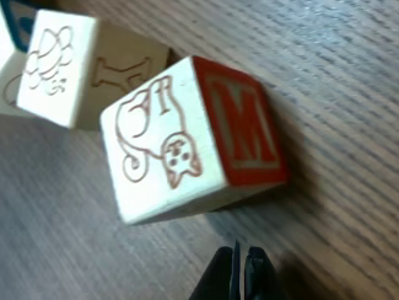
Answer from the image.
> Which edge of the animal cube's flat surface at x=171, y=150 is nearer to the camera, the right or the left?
the right edge
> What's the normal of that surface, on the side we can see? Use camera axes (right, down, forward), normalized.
[-0.57, -0.04, -0.82]
